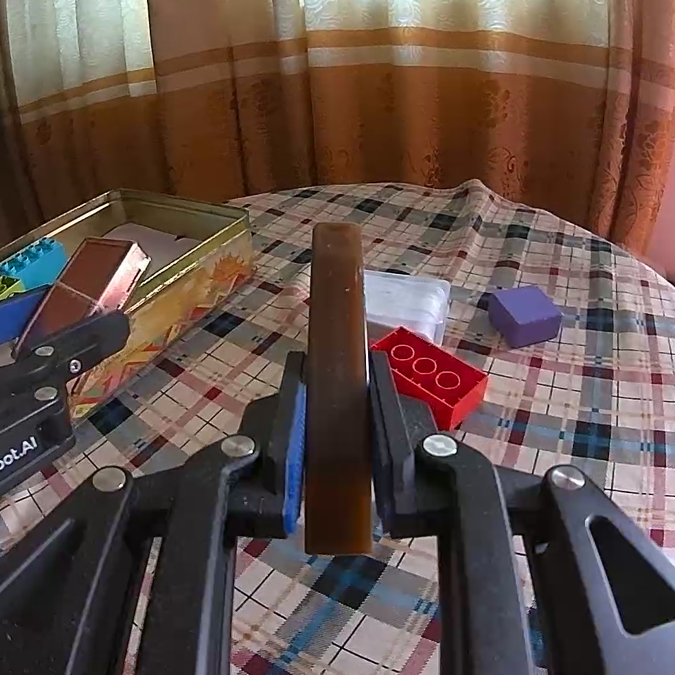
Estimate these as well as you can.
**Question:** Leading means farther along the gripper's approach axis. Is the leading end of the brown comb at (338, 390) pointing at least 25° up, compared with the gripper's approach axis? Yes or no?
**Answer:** yes

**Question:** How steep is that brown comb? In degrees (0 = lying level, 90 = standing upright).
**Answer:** 26°

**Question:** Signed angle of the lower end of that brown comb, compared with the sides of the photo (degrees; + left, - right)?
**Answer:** 1

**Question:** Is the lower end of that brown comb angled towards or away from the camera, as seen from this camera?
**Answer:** towards the camera

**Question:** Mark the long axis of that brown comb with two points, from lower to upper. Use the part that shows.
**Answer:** (336, 554) and (340, 222)

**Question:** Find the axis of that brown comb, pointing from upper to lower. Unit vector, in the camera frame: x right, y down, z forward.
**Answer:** [-0.01, 0.91, -0.41]

